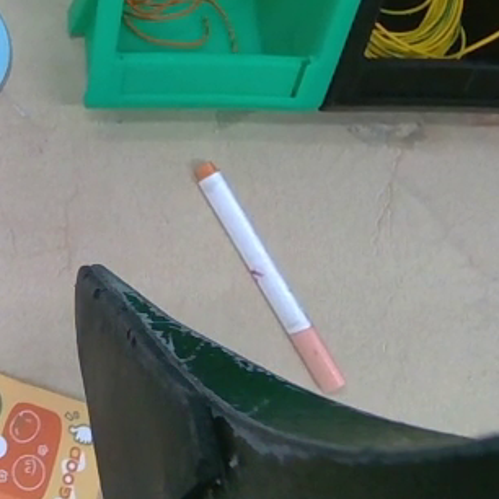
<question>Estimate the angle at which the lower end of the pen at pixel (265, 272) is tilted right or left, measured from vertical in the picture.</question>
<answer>31 deg right</answer>
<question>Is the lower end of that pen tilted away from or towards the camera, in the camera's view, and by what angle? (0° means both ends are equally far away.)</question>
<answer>4 deg away</answer>
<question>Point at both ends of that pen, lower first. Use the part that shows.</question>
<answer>(336, 390) and (200, 165)</answer>
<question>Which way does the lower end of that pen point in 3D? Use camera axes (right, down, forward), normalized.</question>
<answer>x=0.48, y=0.87, z=0.04</answer>
